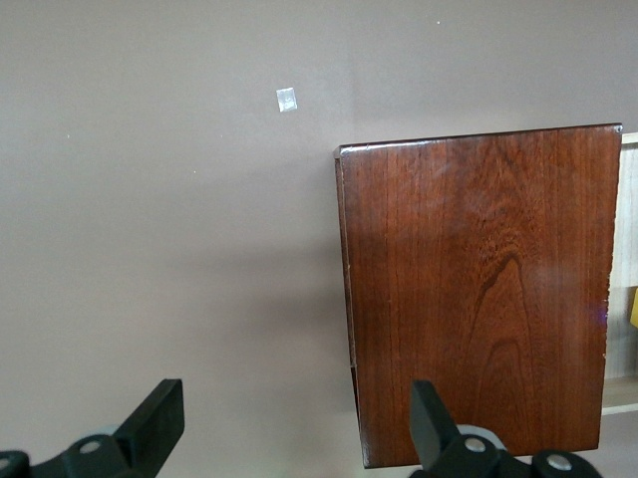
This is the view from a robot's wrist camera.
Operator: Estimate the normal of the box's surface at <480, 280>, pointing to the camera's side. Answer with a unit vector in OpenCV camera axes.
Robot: [0.00, 0.19, -0.98]
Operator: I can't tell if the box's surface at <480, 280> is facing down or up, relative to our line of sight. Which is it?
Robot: down
